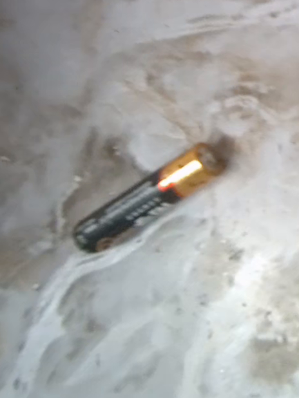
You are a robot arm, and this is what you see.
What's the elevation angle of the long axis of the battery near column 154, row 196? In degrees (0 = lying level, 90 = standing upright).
1 deg
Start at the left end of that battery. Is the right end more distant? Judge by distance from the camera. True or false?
False
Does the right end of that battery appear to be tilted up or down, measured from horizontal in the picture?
Up
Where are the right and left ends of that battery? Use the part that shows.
column 218, row 153 and column 77, row 246
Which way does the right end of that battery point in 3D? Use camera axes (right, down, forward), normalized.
(0.66, -0.45, -0.60)
